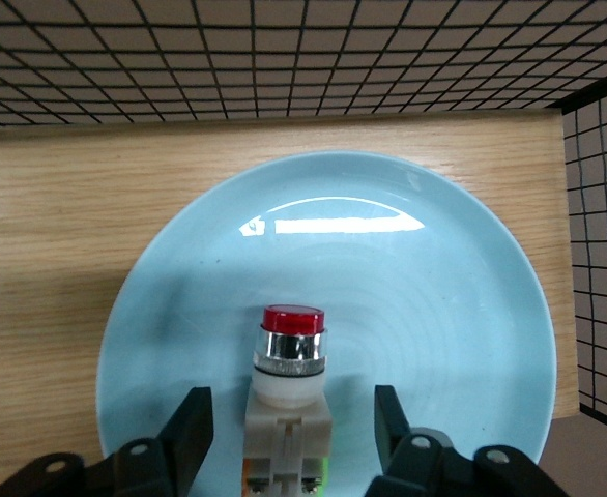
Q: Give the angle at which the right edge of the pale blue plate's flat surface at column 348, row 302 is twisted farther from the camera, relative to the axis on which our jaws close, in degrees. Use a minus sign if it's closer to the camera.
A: 10
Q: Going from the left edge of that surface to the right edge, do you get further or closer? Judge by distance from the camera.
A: Further.
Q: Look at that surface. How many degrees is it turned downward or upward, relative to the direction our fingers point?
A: Upward by 4°.
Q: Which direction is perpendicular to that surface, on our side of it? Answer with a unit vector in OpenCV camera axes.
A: [0.13, 0.01, -0.99]
